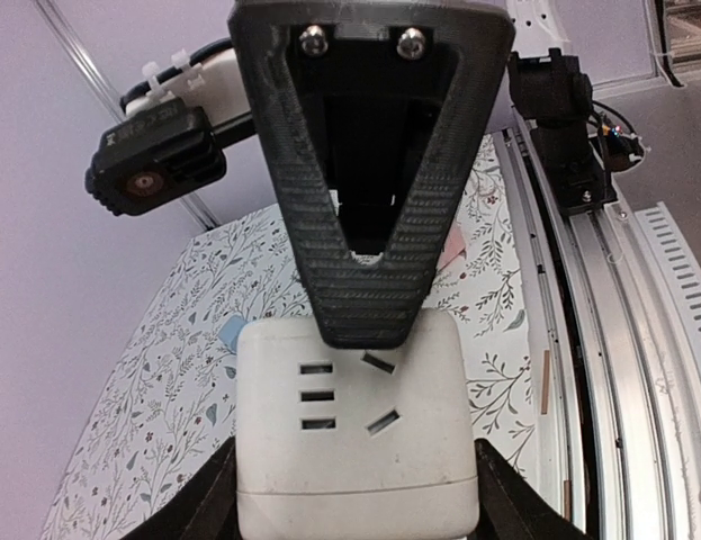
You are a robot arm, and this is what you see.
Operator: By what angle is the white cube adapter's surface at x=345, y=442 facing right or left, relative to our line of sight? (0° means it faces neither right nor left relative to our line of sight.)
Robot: Left by 3°.
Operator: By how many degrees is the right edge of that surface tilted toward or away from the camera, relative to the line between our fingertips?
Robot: Toward the camera by 2°.
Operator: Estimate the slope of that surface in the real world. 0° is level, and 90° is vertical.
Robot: 35°.
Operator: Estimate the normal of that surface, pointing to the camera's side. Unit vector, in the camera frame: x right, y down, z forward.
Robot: x=-0.05, y=-0.40, z=-0.92
